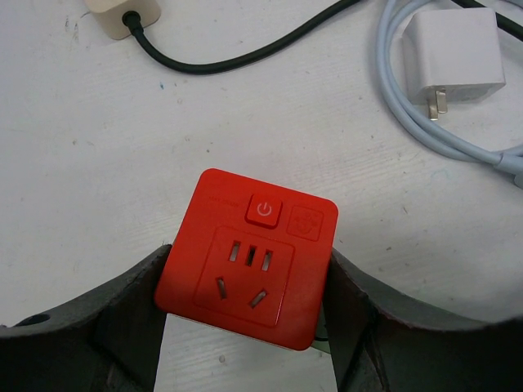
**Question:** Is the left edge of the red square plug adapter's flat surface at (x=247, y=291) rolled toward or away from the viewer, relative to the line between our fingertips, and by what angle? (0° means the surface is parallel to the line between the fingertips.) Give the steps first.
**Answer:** Normal (right, down, forward): x=0.02, y=-0.33, z=-0.94
Line between the fingertips: x=1.00, y=0.00, z=0.00
Result: 1 degree toward.

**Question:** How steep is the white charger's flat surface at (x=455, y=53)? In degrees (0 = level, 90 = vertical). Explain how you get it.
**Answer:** Normal (right, down, forward): x=-0.07, y=-0.14, z=-0.99
Up: x=-0.04, y=-0.16, z=-0.99
Result: 2 degrees.

